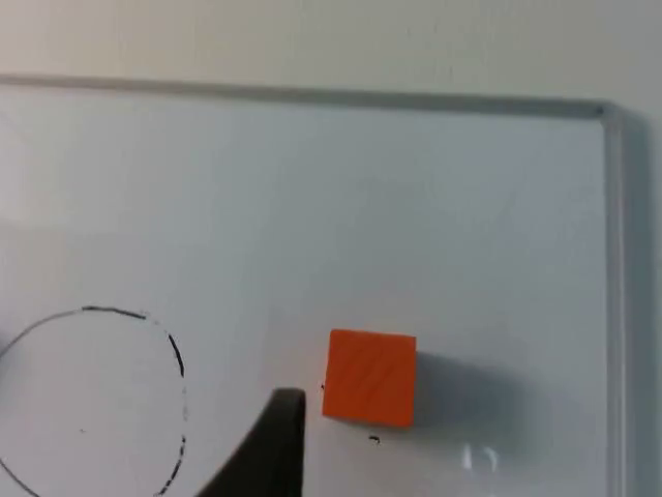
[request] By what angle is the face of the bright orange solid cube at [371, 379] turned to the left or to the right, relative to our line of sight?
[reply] left by 4°
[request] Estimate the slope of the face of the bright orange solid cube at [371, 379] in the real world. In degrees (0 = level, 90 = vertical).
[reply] 4°
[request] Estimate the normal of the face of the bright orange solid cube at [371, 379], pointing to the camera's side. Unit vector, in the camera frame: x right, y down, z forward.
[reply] (-0.14, -0.28, -0.95)
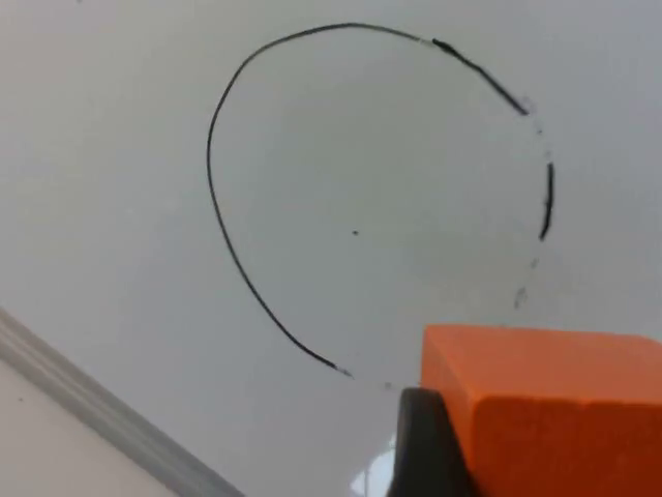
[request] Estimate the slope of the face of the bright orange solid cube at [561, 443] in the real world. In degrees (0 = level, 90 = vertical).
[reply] 5°
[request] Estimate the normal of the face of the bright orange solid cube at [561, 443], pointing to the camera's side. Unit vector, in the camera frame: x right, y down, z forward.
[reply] (-0.01, 0.03, -1.00)
